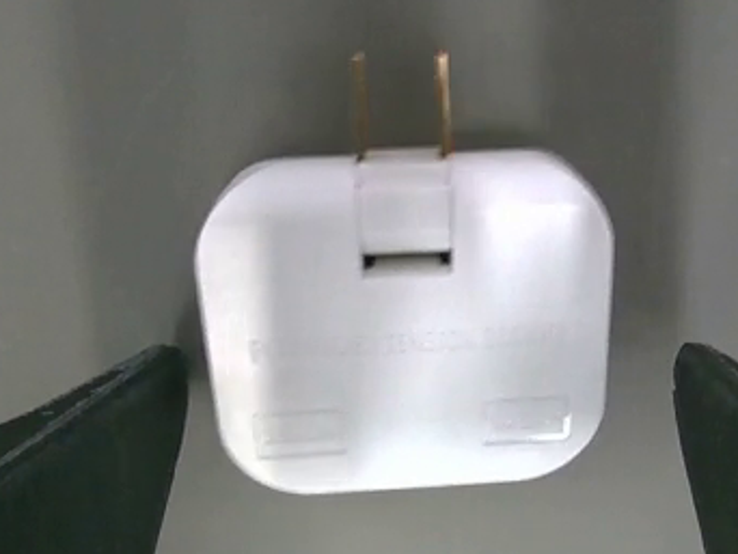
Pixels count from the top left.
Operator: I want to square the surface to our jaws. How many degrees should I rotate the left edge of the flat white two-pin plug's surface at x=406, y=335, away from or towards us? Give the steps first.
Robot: Normal (right, down, forward): [-0.04, 0.39, -0.92]
Line between the fingertips: [1.00, 0.01, -0.08]
Result: turn it 2° away from us
